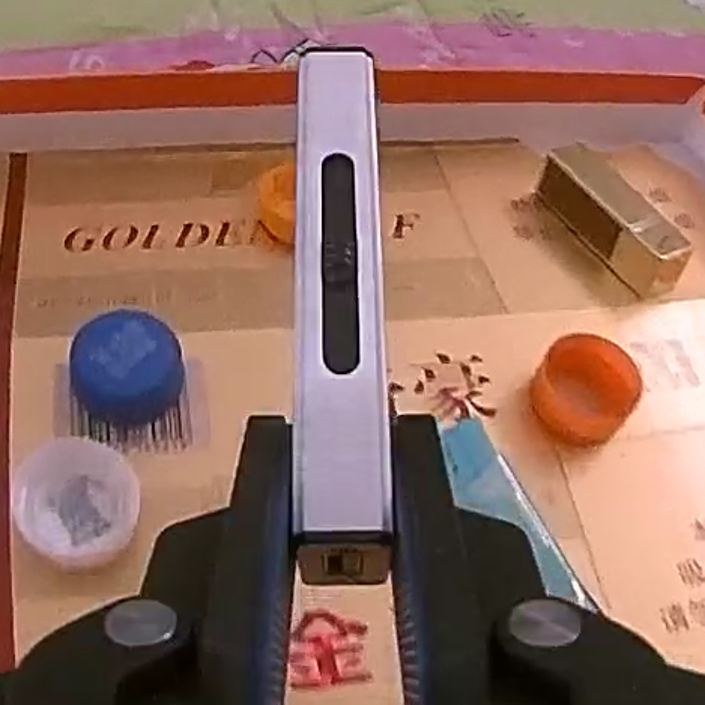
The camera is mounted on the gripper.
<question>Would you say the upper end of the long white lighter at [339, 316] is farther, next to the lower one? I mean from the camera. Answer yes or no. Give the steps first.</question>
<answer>Ends: upper [332, 48]; lower [346, 583]
Axis, lower to upper (right, down, forward): (-0.03, -0.90, 0.44)
Result: yes</answer>
